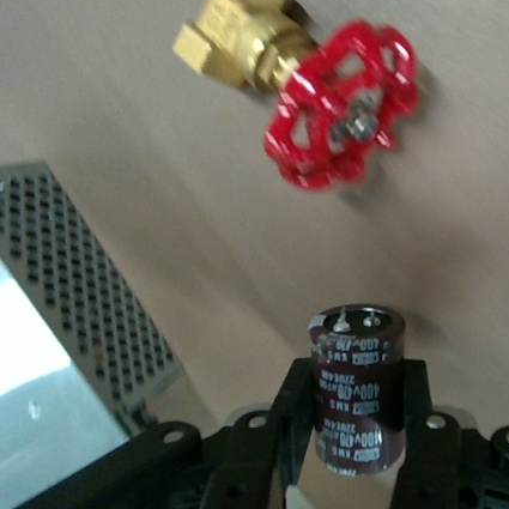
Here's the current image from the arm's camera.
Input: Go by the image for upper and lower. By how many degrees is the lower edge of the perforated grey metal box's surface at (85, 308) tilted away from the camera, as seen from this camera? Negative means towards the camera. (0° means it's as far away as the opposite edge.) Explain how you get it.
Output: Normal (right, down, forward): (0.70, -0.45, -0.56)
Result: -26
